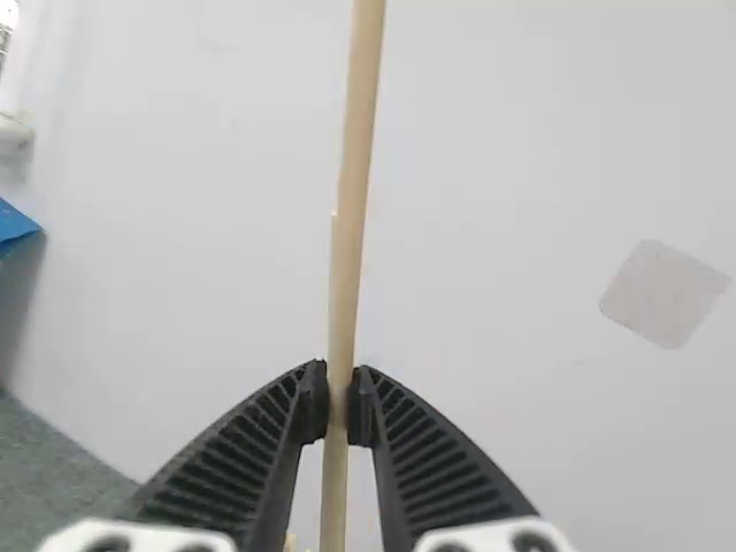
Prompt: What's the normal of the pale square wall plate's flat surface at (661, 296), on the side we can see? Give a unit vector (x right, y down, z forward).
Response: [-0.32, 0.13, -0.94]

